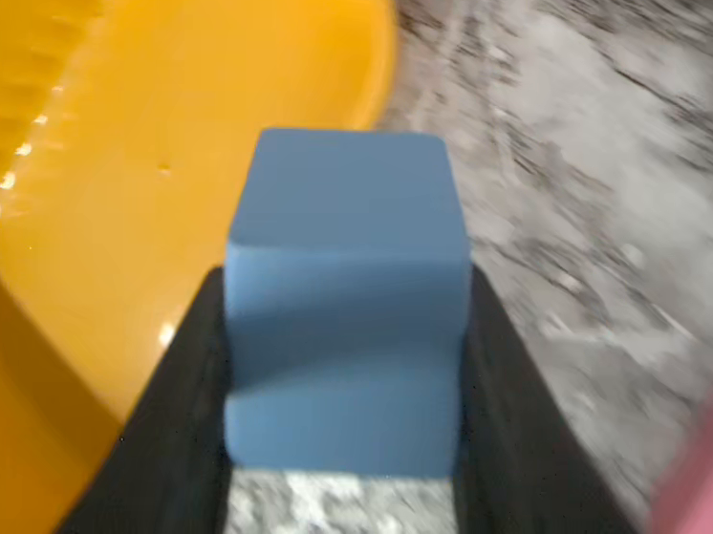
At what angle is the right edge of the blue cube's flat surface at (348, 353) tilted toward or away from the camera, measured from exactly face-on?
5° toward
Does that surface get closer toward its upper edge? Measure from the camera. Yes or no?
yes
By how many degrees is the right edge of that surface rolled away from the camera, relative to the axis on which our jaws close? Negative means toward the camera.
-3
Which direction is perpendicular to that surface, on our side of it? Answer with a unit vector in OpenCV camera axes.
x=-0.05, y=0.57, z=-0.82
